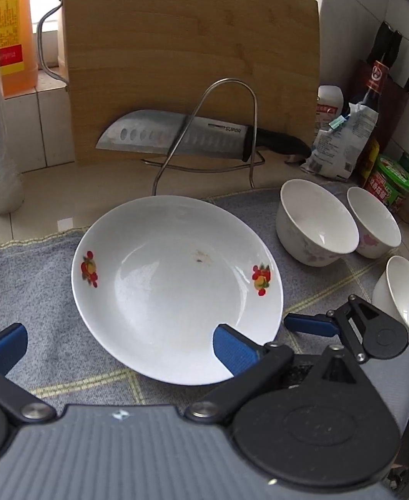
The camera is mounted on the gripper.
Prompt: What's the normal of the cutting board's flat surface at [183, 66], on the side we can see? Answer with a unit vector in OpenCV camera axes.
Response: x=0.53, y=0.52, z=-0.67

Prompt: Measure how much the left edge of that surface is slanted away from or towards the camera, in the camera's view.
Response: Towards by 30°.

